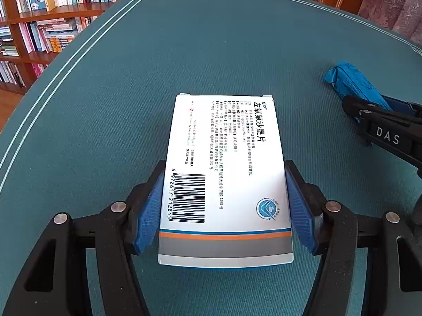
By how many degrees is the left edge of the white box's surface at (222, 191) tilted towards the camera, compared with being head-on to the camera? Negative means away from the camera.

3

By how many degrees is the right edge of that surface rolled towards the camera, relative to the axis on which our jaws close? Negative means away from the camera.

-3

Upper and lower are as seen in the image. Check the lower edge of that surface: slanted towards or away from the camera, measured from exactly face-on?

Towards the camera.

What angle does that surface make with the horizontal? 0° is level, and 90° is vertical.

5°.

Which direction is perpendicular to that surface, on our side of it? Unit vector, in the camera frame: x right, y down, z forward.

x=0.00, y=-0.39, z=-0.92

